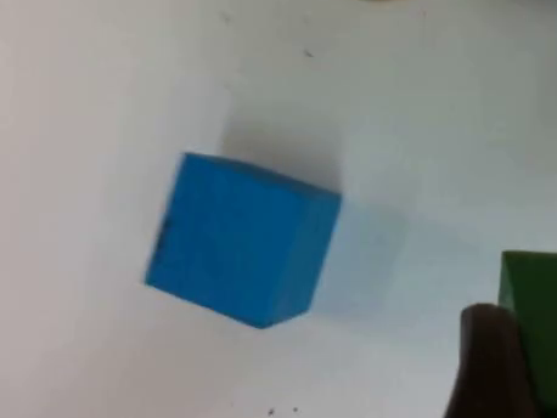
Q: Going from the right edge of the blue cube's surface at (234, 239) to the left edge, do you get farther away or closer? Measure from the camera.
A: farther away
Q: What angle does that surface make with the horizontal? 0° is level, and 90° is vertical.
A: 0 degrees
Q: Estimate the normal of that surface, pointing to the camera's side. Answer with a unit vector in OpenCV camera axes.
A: (-0.36, 0.03, -0.93)
